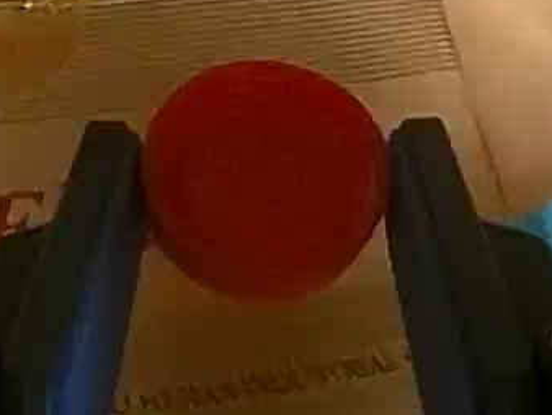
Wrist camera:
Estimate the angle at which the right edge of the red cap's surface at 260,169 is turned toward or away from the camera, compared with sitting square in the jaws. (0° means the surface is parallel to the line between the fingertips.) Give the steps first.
Normal (right, down, forward): (0.08, -0.29, -0.95)
Line between the fingertips: (1.00, 0.00, 0.02)
Result: away by 4 degrees
